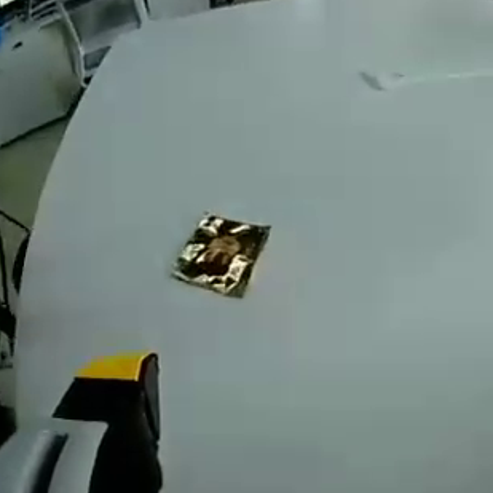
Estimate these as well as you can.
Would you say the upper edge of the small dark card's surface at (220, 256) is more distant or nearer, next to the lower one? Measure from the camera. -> More distant.
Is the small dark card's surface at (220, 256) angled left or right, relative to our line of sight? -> Left.
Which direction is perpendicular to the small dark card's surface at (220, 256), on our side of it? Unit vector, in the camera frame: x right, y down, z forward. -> (-0.20, -0.58, -0.79)
